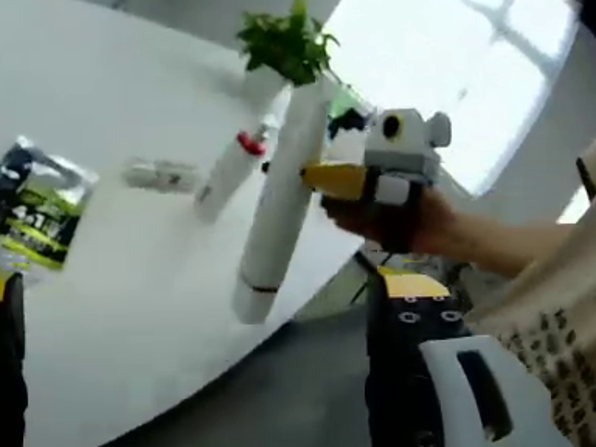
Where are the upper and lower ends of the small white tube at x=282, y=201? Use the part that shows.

x=313, y=77 and x=240, y=321

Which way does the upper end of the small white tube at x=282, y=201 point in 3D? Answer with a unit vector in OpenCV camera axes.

(0.29, -0.93, -0.23)

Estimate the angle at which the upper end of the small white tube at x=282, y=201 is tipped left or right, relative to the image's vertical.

right by 17 deg

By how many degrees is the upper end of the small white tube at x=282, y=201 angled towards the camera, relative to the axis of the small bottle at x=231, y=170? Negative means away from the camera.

-12

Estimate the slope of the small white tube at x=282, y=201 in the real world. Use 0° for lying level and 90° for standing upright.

62 deg

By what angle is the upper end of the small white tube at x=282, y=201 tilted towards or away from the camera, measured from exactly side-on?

towards the camera by 12 deg

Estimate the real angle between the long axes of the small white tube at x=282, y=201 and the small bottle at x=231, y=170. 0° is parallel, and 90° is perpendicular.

26 deg

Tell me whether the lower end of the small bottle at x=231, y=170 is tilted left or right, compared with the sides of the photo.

left

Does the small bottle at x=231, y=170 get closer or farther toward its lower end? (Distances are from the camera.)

farther

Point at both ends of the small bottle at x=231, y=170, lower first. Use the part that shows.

x=198, y=216 and x=263, y=124

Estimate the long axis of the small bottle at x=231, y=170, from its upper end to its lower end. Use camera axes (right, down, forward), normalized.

(-0.61, 0.68, 0.41)

